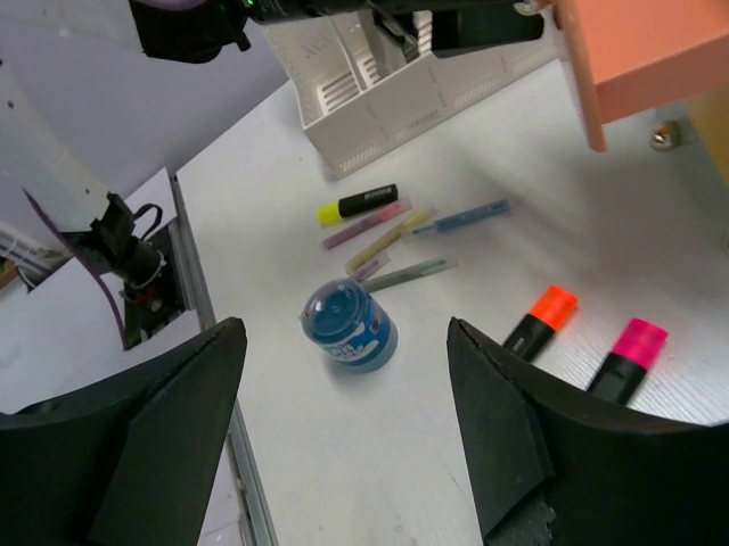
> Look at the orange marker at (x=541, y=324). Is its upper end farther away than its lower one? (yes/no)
yes
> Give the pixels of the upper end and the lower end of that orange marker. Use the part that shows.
(x=568, y=292) and (x=515, y=355)
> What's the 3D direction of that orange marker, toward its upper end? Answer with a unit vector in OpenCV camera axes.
(0.67, -0.73, 0.10)
